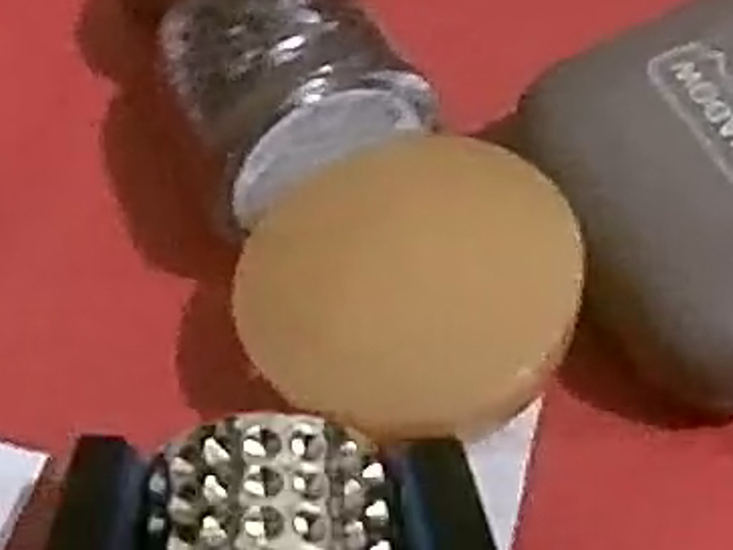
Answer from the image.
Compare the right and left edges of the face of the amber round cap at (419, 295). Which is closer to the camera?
the right edge
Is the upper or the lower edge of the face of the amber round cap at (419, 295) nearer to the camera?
the lower edge
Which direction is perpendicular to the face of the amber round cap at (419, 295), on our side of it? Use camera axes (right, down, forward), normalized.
[-0.16, -0.49, -0.85]
